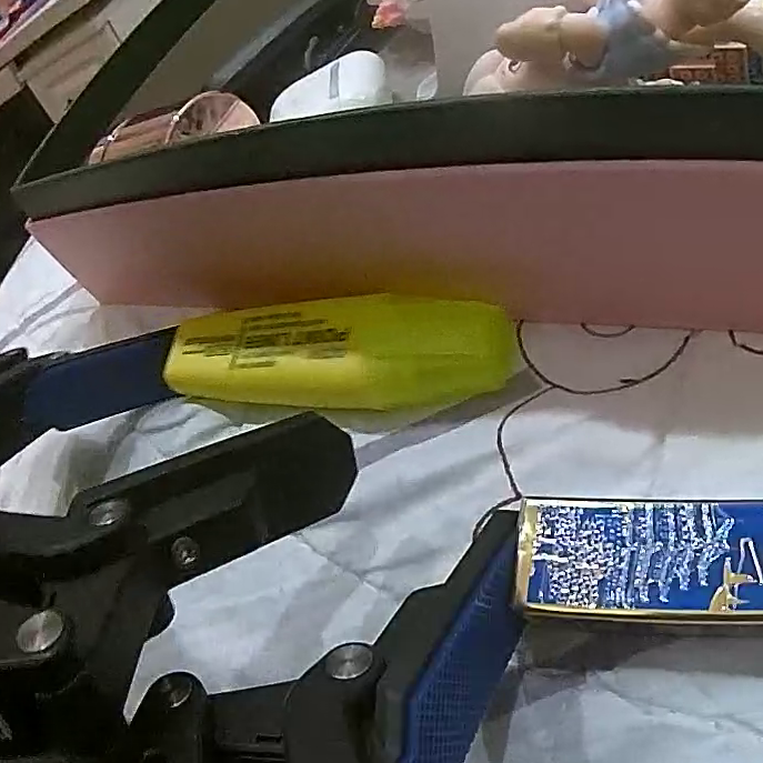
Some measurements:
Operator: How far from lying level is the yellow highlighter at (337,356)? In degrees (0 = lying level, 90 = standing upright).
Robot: 1°.
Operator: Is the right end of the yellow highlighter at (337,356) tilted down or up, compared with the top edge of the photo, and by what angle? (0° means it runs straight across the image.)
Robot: Up by 3°.
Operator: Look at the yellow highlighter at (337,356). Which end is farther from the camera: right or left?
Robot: The left end.
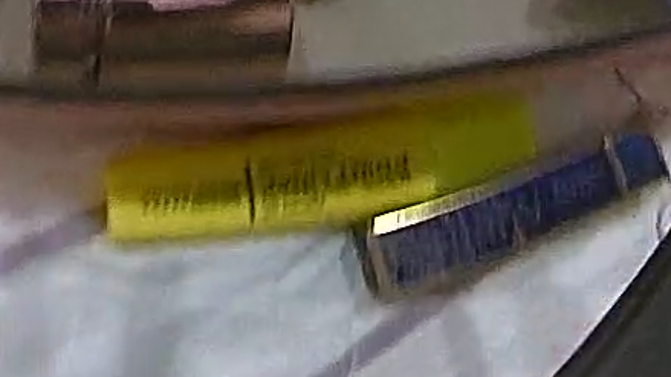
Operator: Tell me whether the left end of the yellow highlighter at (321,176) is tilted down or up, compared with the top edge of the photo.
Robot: Down.
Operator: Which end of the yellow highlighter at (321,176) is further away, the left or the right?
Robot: The right end.
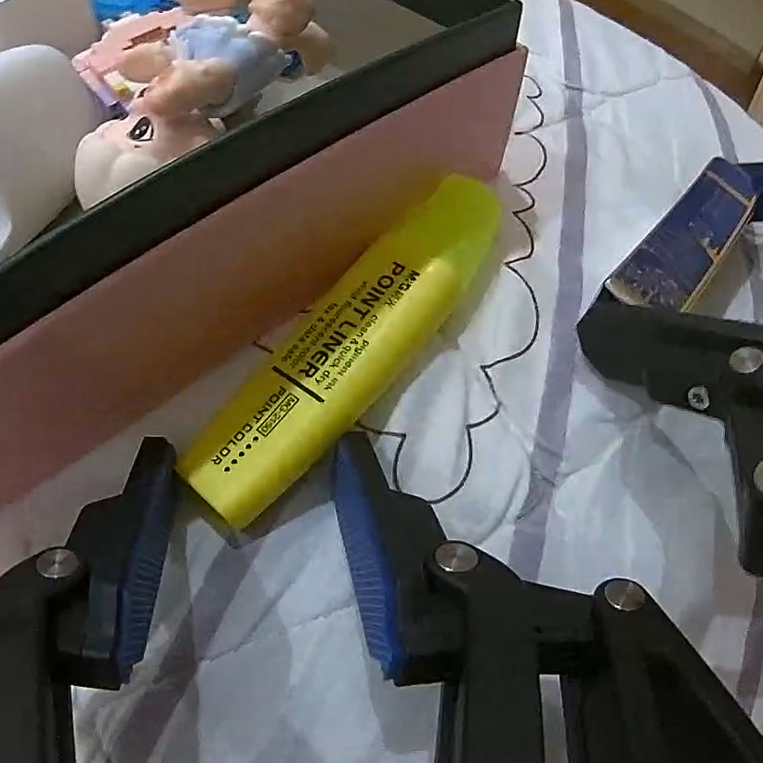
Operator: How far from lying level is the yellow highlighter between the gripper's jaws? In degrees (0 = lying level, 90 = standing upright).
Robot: 5°.
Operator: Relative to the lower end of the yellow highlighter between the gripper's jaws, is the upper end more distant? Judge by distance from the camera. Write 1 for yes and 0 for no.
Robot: 1
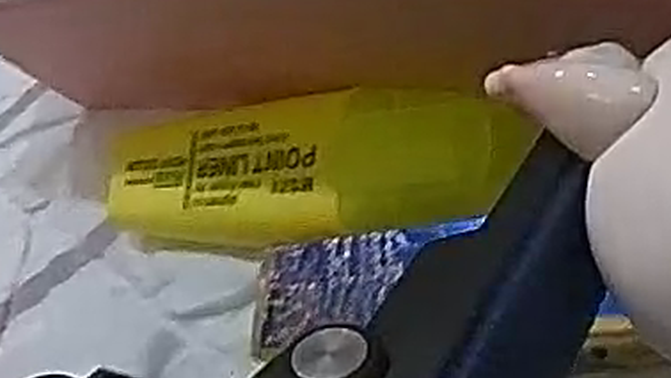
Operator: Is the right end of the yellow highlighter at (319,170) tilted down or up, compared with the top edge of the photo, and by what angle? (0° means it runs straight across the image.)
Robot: Up by 8°.
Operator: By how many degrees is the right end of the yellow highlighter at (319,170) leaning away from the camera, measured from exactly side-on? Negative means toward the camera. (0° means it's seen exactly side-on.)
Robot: -49
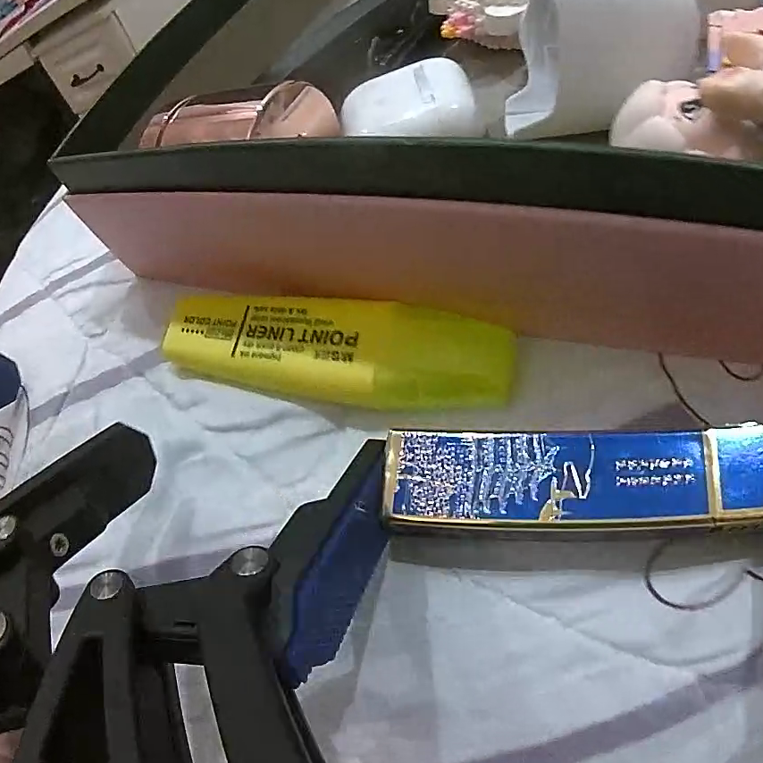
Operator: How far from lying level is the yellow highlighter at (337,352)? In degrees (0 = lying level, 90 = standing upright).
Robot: 1°.
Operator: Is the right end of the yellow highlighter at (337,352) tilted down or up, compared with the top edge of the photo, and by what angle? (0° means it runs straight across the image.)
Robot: Down by 7°.
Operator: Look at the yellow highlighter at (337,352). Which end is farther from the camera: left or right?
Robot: The left end.
